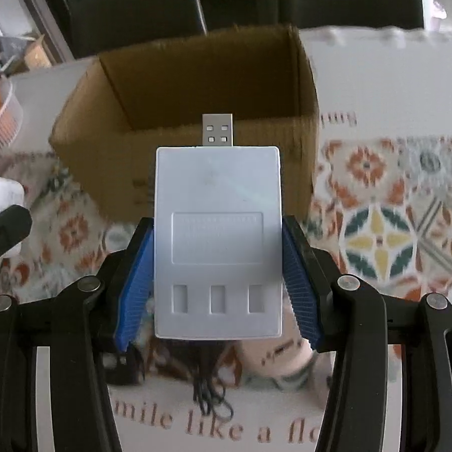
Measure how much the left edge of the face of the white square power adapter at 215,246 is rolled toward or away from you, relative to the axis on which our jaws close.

Away by 2°.

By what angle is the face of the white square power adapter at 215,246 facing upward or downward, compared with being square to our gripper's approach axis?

Up by 32°.

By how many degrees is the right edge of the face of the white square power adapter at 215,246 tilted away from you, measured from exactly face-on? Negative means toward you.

-2

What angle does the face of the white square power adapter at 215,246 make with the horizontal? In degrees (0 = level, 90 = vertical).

26°.

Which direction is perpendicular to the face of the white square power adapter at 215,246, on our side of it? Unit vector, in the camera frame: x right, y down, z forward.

[0.00, -0.04, -1.00]

